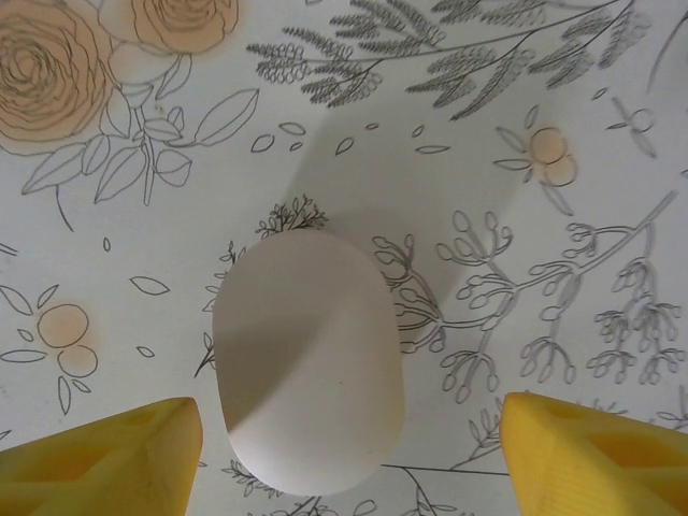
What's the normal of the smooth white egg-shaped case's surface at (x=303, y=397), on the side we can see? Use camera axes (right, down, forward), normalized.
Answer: (0.05, 0.11, -0.99)
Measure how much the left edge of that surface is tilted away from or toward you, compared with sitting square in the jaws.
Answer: toward by 3°
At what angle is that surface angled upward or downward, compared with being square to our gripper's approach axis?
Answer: up by 19°
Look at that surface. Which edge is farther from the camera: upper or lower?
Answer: lower
